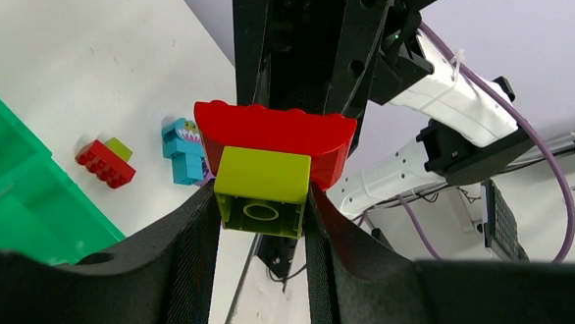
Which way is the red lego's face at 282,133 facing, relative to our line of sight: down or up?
up
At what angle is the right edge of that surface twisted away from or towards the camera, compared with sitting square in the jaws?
0 degrees
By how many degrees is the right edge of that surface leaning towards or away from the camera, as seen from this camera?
1 degree away from the camera
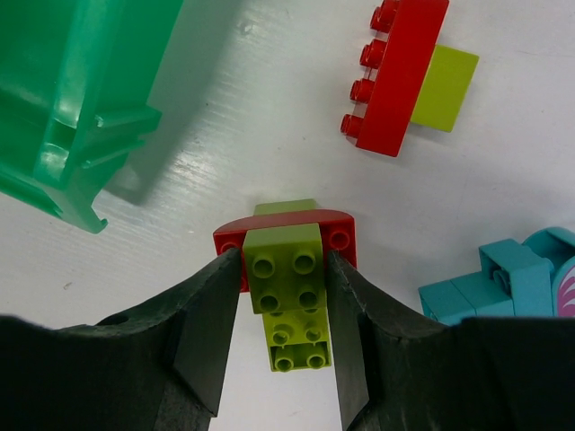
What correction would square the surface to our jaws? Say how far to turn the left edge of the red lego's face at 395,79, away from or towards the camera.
turn it 1 degree away from the camera
